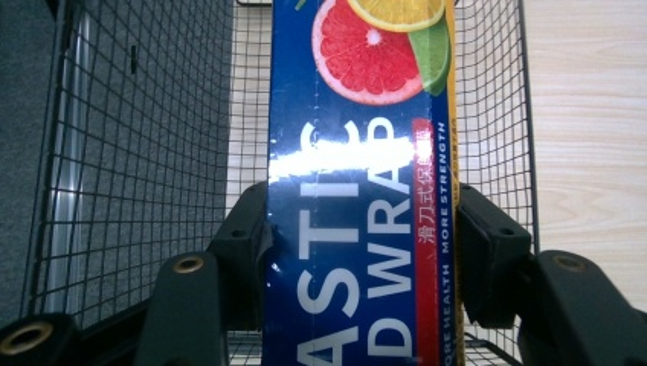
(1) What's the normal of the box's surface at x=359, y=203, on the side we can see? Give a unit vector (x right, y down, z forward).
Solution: x=-0.08, y=-0.14, z=-0.99
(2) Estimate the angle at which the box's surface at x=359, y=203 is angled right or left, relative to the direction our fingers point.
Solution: 5 deg left
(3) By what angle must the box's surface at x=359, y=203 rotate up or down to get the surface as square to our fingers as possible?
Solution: turn it 25 deg down
